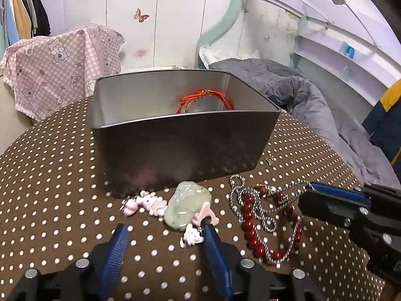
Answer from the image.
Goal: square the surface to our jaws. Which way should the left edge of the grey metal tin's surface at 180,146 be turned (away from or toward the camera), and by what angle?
Turn it away from the camera by 16 degrees
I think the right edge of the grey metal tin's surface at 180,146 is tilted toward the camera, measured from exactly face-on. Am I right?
No
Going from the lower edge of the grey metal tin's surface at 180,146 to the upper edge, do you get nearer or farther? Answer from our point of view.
Nearer
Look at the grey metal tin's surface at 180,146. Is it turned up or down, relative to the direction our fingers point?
Down
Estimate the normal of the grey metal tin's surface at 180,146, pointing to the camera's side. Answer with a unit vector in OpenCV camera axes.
x=0.40, y=0.64, z=-0.65
